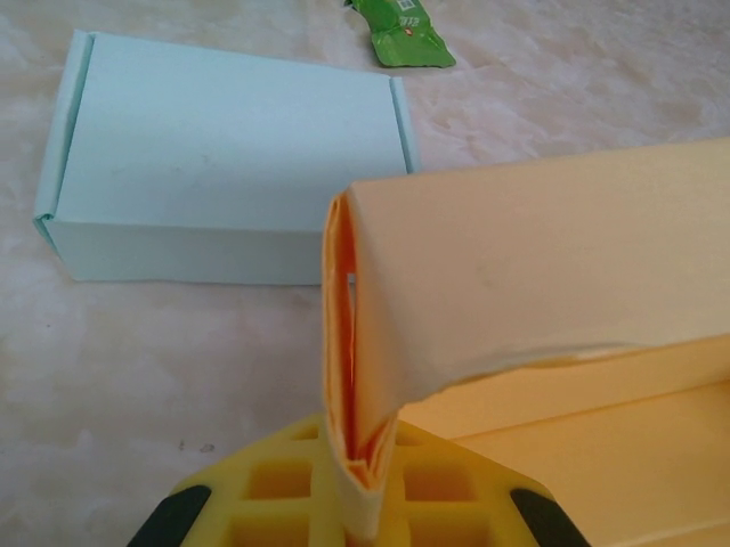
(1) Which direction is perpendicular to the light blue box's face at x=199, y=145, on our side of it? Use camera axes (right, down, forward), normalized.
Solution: (0.28, -0.44, -0.85)
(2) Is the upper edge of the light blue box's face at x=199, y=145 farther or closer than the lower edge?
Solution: Farther
